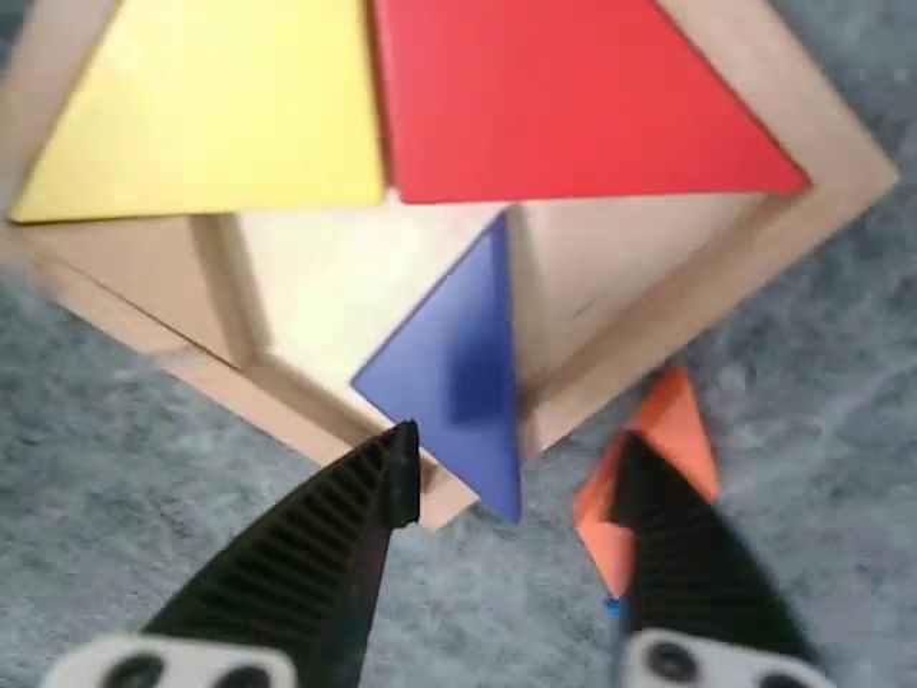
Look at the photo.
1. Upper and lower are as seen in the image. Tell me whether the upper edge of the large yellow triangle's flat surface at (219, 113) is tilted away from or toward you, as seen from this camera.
toward
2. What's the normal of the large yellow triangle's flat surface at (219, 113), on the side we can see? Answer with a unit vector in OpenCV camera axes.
x=-0.06, y=0.52, z=-0.85
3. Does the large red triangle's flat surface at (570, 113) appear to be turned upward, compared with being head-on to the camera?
no
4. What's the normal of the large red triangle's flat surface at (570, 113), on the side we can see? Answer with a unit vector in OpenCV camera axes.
x=-0.05, y=0.52, z=-0.85
